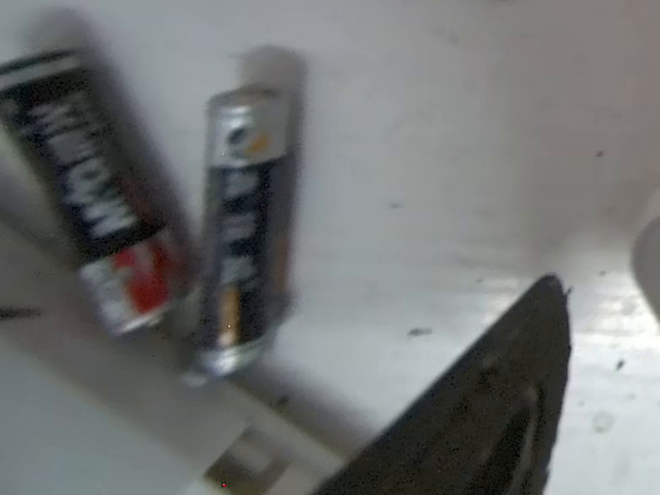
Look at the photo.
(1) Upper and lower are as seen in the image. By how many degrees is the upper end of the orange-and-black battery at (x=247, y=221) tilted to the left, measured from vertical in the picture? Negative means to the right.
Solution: -4
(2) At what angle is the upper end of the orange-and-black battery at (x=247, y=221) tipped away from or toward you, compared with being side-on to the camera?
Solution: toward me by 24 degrees
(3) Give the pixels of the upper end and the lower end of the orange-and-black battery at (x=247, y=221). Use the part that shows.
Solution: (x=257, y=86) and (x=235, y=372)
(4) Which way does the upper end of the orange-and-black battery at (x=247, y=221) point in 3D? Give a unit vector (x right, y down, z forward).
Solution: [-0.04, -0.90, -0.44]
